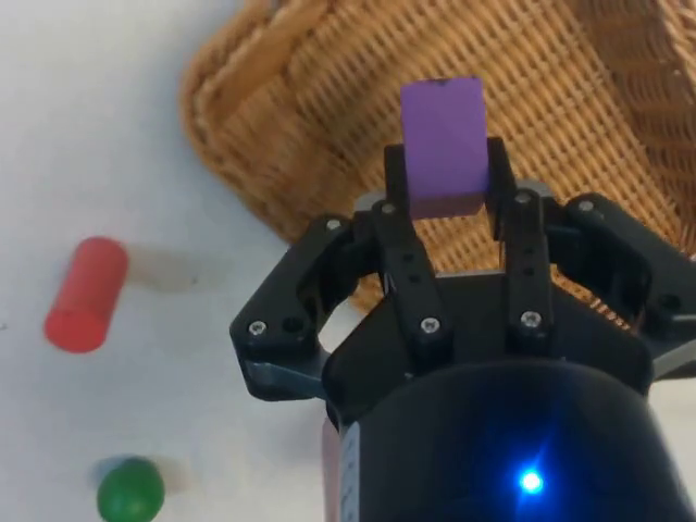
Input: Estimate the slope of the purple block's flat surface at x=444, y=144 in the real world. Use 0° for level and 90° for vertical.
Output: 37 degrees
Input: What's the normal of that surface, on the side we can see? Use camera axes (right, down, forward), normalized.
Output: (0.00, -0.04, -1.00)
